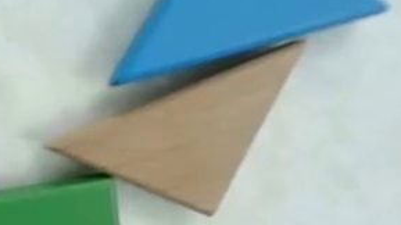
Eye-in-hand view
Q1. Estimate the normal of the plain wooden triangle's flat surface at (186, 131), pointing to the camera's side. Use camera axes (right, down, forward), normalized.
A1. [0.23, 0.11, -0.97]

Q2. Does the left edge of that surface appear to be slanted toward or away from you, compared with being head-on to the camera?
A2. Toward.

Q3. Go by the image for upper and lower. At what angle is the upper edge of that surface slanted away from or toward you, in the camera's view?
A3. Toward by 8 degrees.

